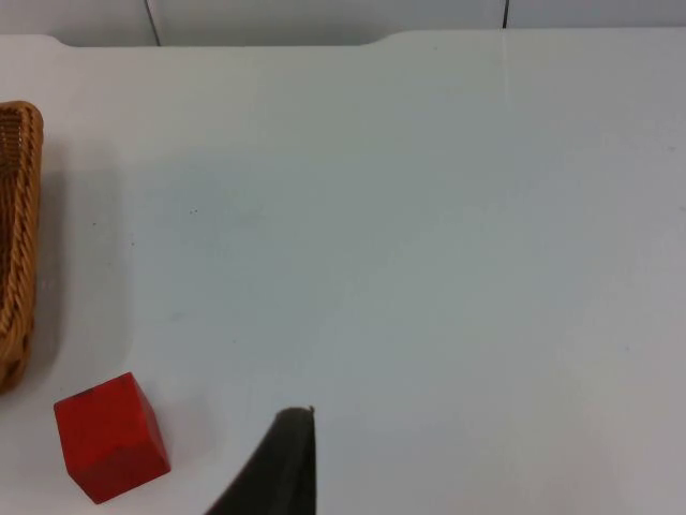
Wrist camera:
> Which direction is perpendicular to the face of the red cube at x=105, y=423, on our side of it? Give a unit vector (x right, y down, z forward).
(-0.05, -0.67, -0.74)
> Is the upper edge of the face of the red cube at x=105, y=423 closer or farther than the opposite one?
farther
